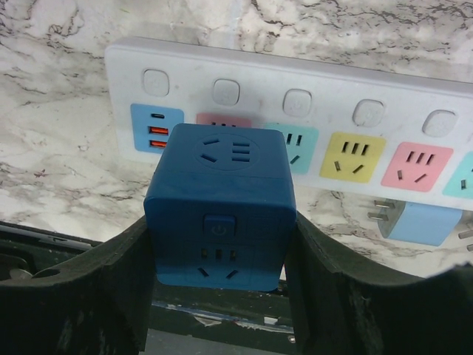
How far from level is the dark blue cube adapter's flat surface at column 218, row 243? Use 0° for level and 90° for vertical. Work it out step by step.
Normal (right, down, forward): (-0.03, 0.54, -0.84)
Up: (-0.10, 0.56, -0.82)
Result: 4 deg
